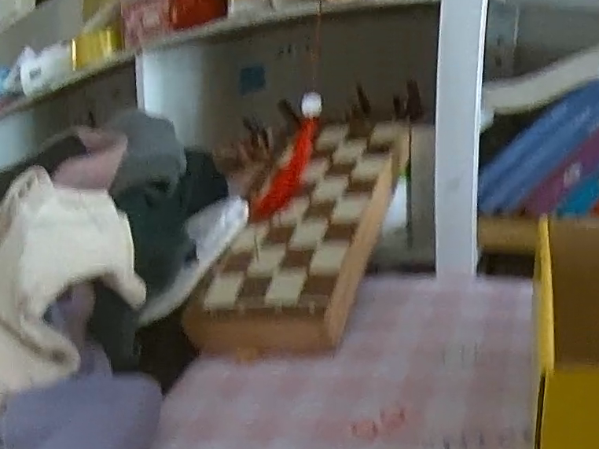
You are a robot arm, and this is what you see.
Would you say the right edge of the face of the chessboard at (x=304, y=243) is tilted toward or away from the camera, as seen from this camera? toward
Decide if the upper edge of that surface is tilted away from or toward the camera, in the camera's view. away
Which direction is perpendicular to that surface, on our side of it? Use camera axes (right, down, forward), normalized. x=-0.29, y=-0.73, z=-0.62
